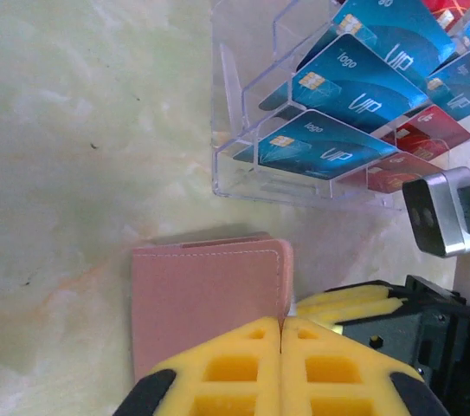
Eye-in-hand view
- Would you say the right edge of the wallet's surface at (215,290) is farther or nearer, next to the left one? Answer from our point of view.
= Nearer
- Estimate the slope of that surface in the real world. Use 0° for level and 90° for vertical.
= 78°
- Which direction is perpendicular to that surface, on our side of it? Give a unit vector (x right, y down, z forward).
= [-0.62, -0.04, -0.78]
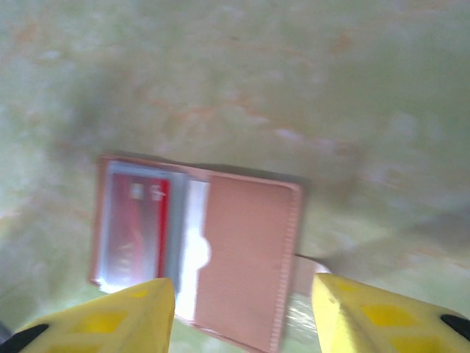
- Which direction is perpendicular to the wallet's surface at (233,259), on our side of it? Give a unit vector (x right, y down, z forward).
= [-0.38, 0.01, -0.92]
